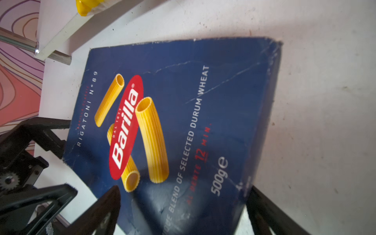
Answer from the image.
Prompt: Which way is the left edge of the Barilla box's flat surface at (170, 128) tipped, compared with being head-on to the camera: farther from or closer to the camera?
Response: farther

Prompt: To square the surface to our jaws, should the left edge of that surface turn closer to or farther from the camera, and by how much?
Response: turn it 33 deg closer to the camera

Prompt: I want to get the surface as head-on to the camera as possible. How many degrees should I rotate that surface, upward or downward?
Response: turn it 3 deg down

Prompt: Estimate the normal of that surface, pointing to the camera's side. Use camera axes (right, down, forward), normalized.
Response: (-0.49, -0.11, -0.87)

